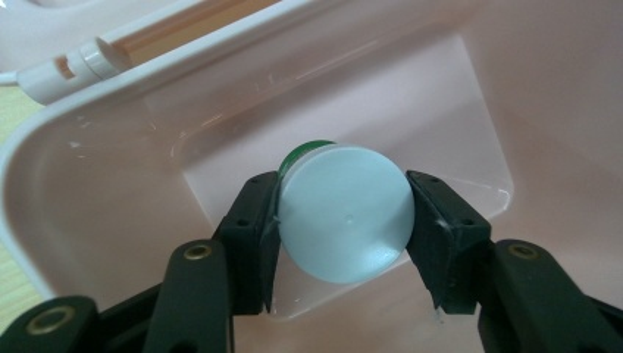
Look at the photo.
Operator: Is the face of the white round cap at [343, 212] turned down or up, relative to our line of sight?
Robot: Down
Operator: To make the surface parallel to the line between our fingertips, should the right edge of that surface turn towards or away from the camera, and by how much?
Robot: Turn it 5 degrees towards the camera
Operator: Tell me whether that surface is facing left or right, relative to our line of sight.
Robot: Right
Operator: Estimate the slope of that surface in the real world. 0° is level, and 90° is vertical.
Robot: 5 degrees
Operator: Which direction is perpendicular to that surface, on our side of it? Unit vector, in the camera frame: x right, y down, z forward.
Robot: x=0.08, y=0.08, z=-0.99
